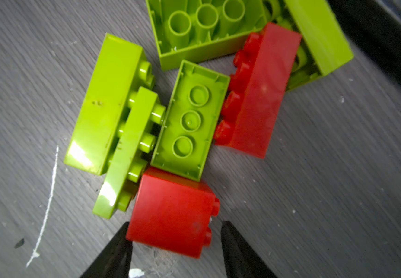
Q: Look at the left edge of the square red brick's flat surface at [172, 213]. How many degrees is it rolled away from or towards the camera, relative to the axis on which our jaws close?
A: 2° towards
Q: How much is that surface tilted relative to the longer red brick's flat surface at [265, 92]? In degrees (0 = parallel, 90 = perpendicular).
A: 2°
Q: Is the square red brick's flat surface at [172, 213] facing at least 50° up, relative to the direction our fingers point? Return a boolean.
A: False
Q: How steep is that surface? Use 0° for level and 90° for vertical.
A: 1°
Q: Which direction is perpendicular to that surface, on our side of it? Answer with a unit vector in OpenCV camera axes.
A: (0.17, -0.02, -0.98)
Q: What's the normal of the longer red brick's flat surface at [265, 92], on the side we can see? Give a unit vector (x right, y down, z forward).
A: (0.15, 0.00, -0.99)
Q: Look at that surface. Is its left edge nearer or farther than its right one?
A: Nearer
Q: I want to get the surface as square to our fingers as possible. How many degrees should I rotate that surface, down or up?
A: Turn it 26° down
